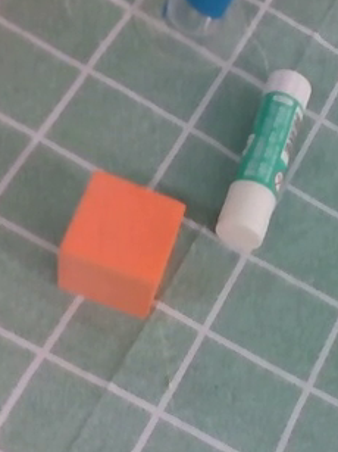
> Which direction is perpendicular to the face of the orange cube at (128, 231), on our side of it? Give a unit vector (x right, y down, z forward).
(0.16, -0.42, -0.90)
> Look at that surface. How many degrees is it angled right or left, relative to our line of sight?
Right by 7°.
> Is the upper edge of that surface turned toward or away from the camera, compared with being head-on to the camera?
Away from the camera.
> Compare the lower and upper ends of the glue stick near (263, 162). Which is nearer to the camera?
The lower end.
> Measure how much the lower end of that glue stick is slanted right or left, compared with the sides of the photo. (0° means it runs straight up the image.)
Left by 18°.
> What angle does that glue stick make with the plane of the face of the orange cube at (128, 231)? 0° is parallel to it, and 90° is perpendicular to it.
2°.
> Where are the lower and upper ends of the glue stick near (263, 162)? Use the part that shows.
(235, 248) and (293, 71)
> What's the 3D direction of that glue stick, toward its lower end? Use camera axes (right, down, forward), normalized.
(-0.31, 0.82, -0.47)
